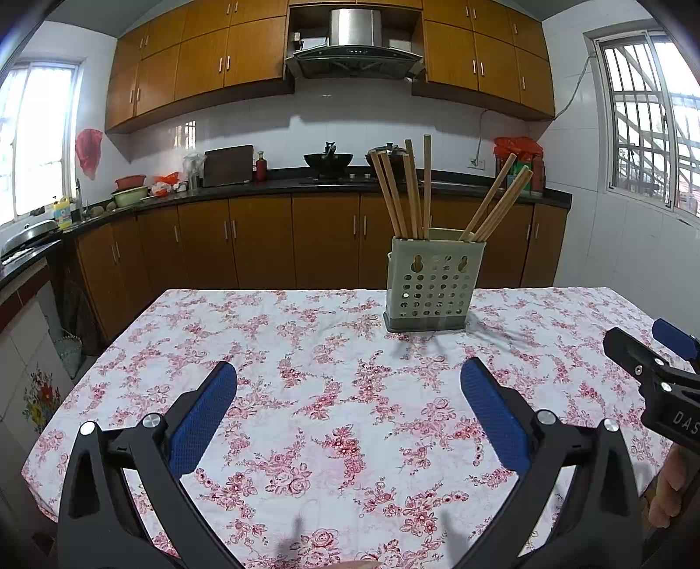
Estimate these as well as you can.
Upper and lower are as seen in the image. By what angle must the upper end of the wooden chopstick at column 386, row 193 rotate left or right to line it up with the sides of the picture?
turn it right by 17 deg
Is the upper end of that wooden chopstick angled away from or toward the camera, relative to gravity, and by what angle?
toward by 26 deg
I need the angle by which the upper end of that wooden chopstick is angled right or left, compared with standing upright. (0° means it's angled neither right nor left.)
left by 18 deg
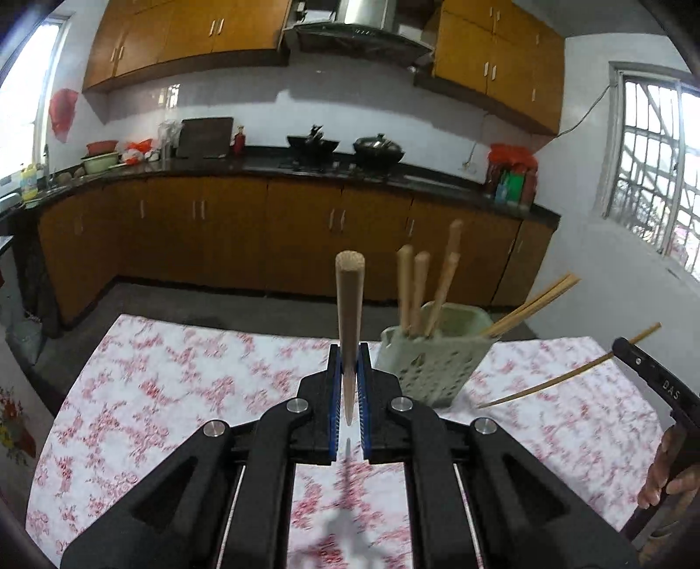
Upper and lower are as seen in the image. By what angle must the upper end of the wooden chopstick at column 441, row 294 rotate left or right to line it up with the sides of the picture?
turn it left by 18 deg
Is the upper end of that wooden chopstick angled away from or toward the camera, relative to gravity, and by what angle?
toward by 24 deg
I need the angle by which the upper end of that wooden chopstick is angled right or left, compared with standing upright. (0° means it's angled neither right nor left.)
left by 2 deg
